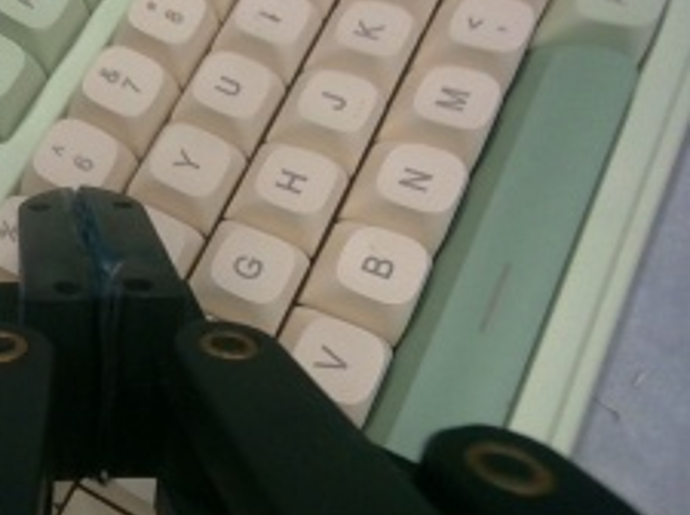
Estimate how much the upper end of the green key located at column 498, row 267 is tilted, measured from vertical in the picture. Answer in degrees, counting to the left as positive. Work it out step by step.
Ends: upper column 595, row 46; lower column 415, row 459
Result: -24
